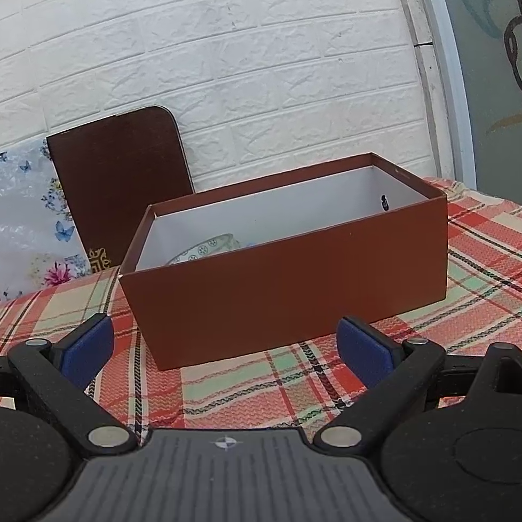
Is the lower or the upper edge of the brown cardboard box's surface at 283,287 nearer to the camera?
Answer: The upper edge
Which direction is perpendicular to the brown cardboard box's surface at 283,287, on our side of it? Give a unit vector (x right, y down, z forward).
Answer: [0.09, 0.41, -0.91]
